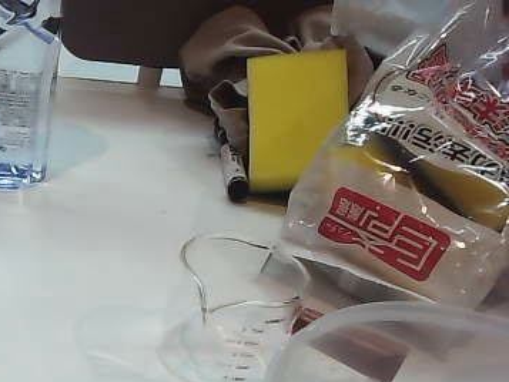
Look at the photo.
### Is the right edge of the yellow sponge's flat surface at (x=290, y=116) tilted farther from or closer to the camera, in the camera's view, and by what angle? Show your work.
Normal (right, down, forward): (0.01, -0.34, -0.94)
Result: 3° farther from the camera.

